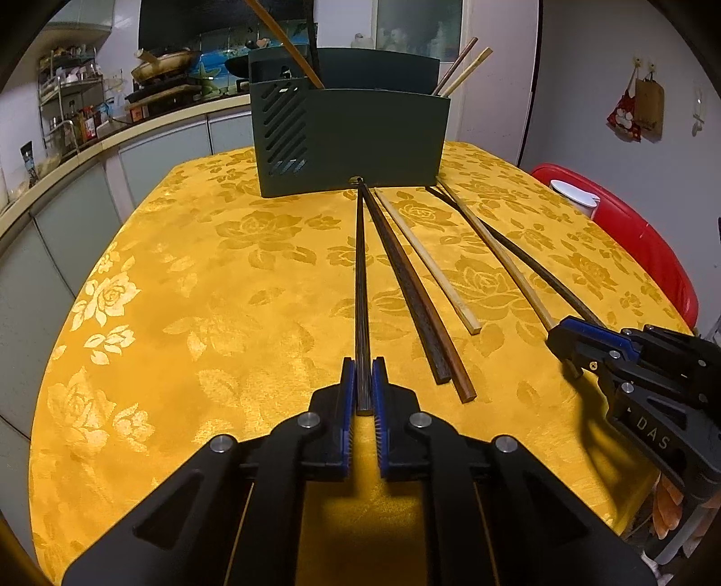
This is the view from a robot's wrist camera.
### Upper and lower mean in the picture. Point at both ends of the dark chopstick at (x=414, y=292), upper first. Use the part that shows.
(x=359, y=182) and (x=462, y=404)

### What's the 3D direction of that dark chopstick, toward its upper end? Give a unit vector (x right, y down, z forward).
x=-0.18, y=-0.68, z=0.71

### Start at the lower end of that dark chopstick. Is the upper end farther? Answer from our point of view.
yes

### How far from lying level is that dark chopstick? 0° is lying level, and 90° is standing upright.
1 deg

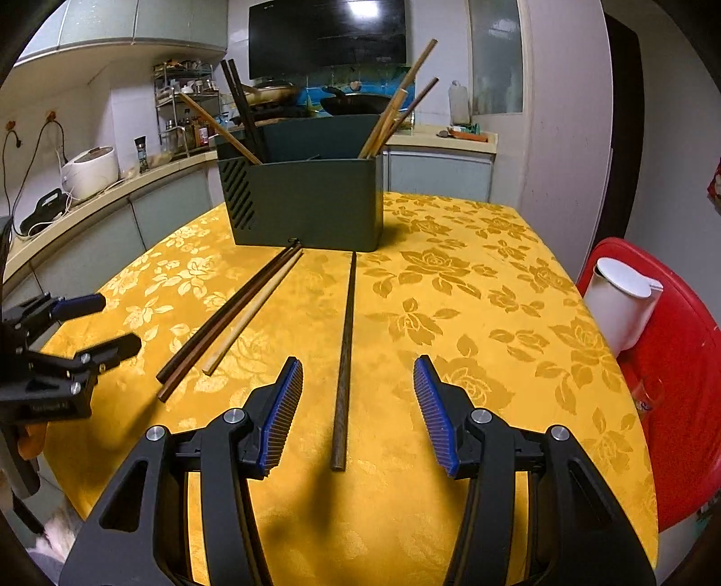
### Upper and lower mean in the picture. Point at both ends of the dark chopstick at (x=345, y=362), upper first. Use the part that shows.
(x=354, y=251) and (x=337, y=471)

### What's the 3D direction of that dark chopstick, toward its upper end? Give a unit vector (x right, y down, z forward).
x=0.02, y=-0.56, z=0.83

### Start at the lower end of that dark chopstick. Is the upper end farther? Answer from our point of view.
yes

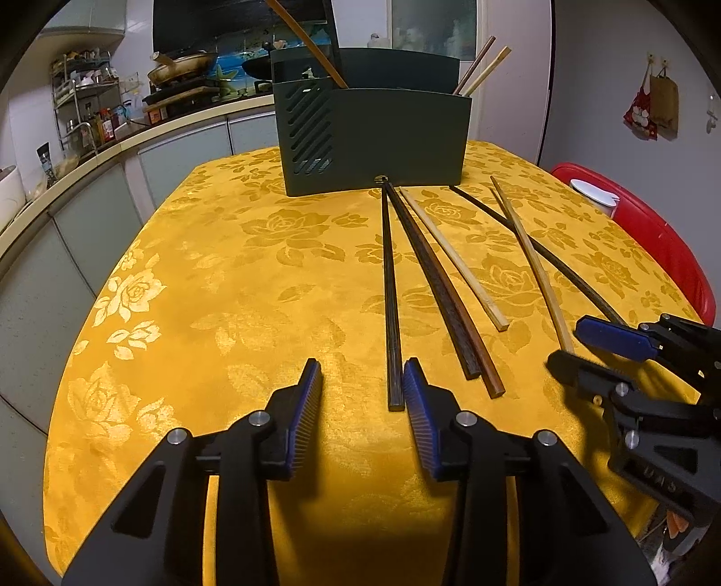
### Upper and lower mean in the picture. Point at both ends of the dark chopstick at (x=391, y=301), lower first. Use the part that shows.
(x=395, y=411) and (x=383, y=191)

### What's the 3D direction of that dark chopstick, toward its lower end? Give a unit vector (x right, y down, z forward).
x=-0.04, y=0.68, z=-0.73

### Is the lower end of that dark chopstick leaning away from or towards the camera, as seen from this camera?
towards

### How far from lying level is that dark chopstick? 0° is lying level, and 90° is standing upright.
0 deg

